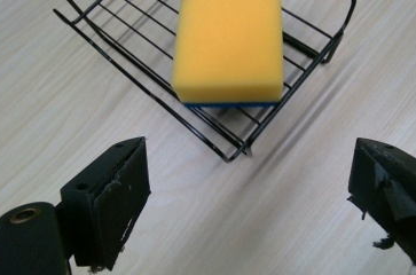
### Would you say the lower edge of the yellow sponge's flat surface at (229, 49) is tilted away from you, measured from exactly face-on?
no

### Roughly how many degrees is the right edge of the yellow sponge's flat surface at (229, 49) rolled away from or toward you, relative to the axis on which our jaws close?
6 degrees toward

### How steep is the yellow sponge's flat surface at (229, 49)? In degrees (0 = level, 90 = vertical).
2 degrees

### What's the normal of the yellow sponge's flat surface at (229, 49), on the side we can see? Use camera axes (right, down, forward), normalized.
[-0.17, -0.27, -0.95]

